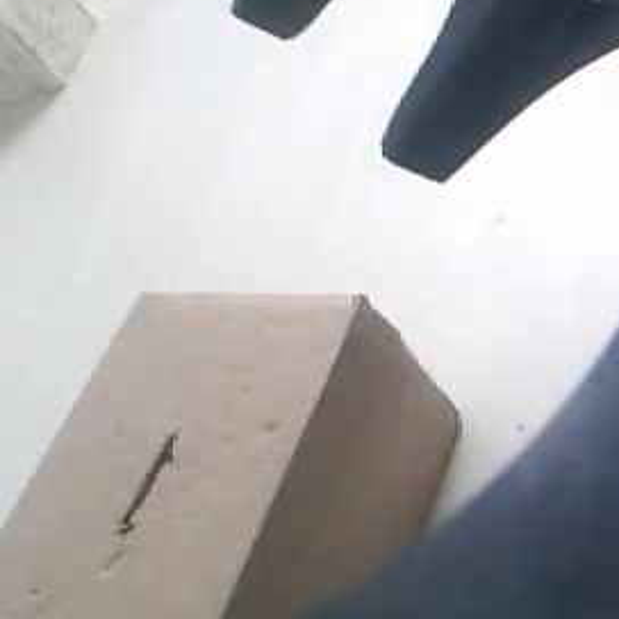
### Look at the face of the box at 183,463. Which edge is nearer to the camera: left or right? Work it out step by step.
Normal (right, down, forward): x=-0.53, y=-0.52, z=-0.67
Result: The right edge.

